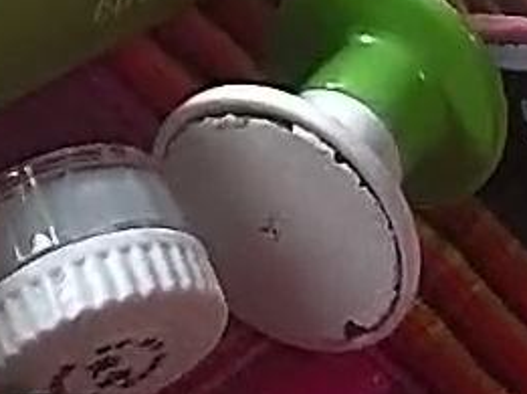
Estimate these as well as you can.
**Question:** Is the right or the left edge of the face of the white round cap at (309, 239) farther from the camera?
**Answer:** Left.

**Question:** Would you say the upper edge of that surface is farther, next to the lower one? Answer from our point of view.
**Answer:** No.

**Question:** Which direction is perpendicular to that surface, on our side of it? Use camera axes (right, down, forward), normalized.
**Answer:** x=-0.44, y=0.56, z=-0.70

